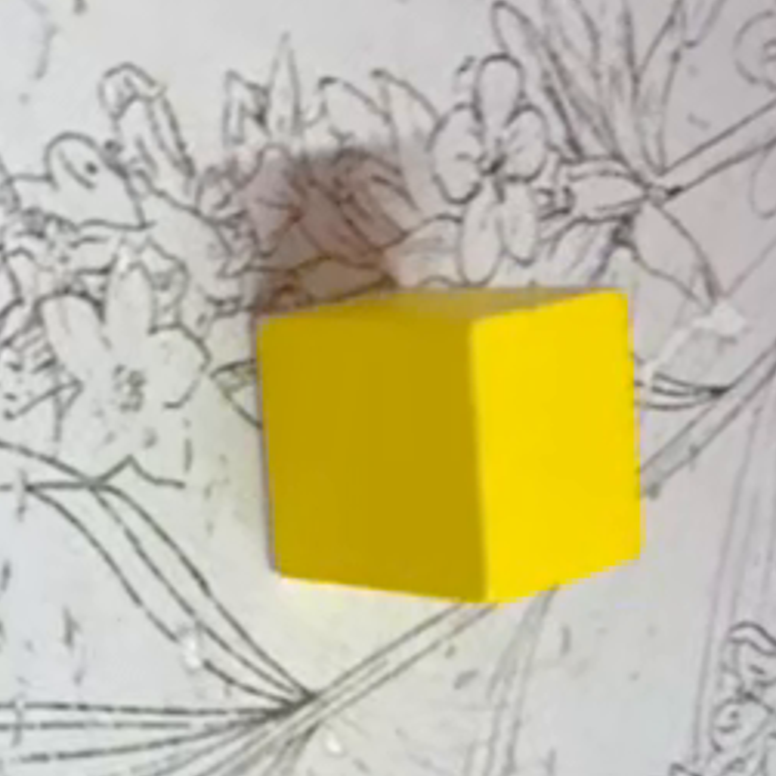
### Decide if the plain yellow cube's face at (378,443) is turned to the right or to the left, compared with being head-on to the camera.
Left

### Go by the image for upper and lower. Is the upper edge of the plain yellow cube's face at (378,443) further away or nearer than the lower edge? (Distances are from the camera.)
Nearer

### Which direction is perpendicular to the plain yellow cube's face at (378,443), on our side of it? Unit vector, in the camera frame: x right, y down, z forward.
x=-0.56, y=0.17, z=-0.81

